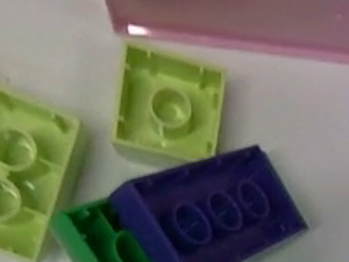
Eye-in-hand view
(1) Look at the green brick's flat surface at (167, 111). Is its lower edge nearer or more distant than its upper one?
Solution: nearer
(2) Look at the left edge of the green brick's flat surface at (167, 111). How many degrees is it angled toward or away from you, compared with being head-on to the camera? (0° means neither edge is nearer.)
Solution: 1° away from me
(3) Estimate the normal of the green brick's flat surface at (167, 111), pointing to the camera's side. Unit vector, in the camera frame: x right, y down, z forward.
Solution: [-0.01, -0.22, -0.98]
